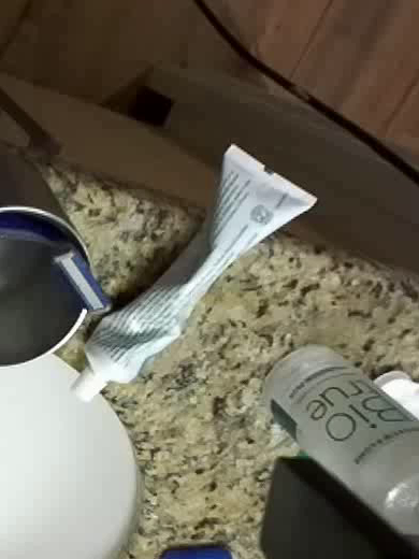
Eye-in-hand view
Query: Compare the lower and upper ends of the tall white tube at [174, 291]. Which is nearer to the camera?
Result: upper
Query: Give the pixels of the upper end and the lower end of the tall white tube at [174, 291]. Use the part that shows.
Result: [283, 174] and [77, 396]
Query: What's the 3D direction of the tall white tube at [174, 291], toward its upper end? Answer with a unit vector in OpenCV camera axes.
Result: (0.65, -0.73, -0.21)
